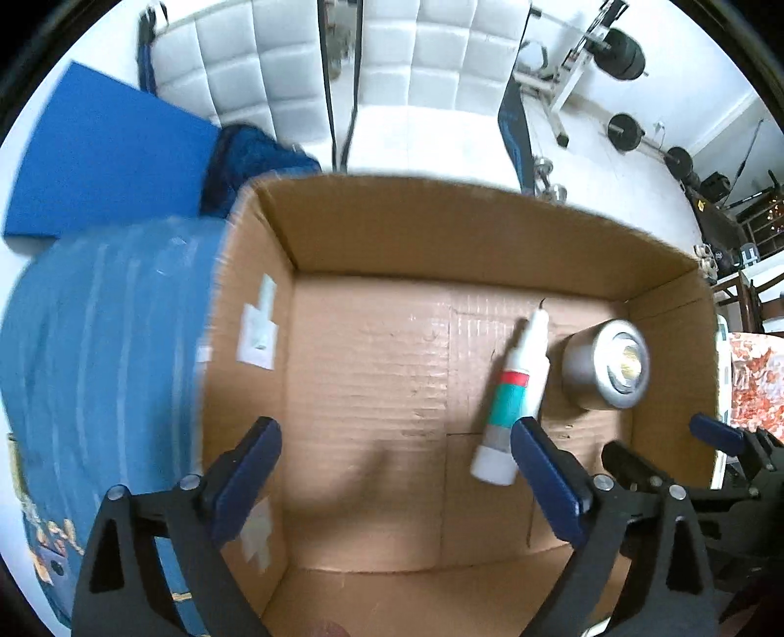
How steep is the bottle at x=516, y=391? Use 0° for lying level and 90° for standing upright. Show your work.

Ends: lower x=479, y=479; upper x=545, y=300
Axis, upper to lower (right, down, forward): x=-0.43, y=0.86, z=-0.26
Up: x=0.09, y=-0.22, z=-0.97
Result: 1 degree

